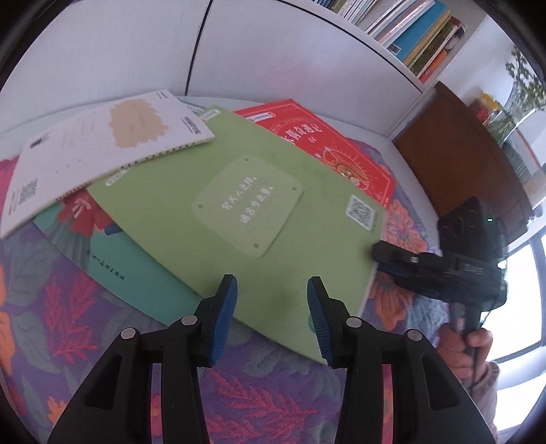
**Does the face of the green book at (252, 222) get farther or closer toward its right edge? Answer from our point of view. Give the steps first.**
Normal (right, down, forward): (0.33, -0.47, -0.82)
Result: farther

